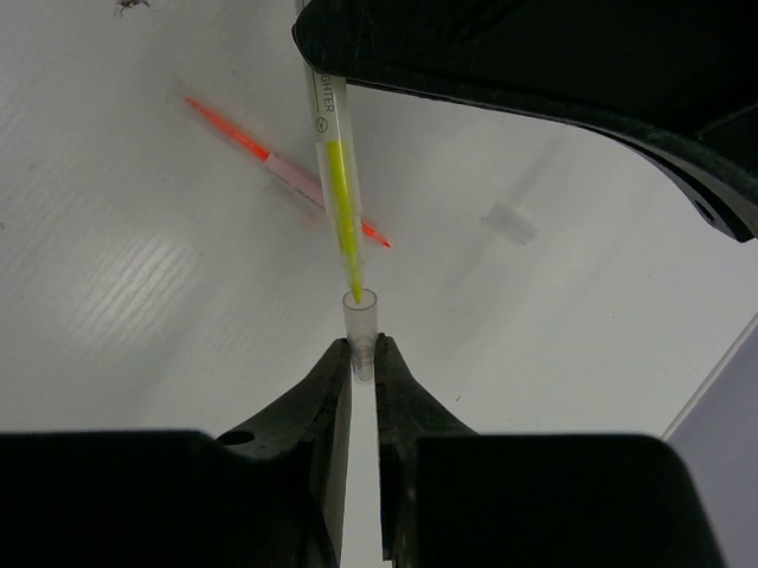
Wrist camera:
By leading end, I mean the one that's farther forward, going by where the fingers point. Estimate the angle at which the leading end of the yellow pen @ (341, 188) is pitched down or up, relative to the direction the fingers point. 62 deg up
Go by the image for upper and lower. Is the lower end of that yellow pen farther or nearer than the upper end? farther
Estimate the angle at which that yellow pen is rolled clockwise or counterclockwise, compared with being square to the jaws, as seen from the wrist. 7 deg counterclockwise
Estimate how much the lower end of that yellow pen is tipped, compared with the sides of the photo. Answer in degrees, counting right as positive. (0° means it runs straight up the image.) 9
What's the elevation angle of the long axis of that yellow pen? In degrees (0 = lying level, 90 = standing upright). 3 deg
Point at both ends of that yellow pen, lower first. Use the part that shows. (359, 303) and (321, 62)
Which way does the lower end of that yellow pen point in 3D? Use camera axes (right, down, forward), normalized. (0.13, 0.92, 0.37)
